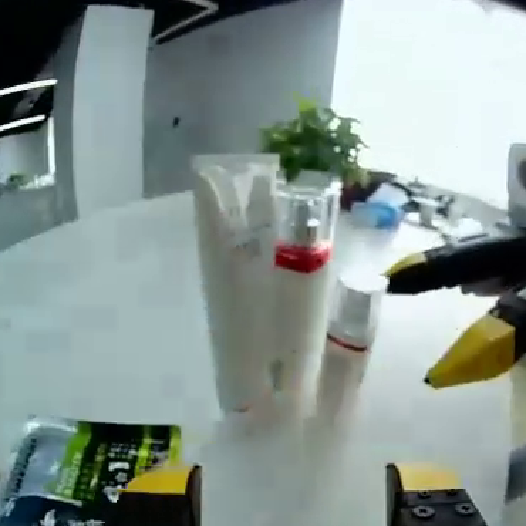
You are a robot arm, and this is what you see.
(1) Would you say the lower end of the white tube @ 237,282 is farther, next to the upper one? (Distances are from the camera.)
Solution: Yes.
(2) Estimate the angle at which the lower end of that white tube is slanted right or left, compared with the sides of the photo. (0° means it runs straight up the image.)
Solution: 2 degrees right.
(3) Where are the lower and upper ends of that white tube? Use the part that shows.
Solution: 244,411 and 236,153
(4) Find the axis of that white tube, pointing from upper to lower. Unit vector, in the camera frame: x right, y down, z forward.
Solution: [-0.01, 0.94, 0.35]
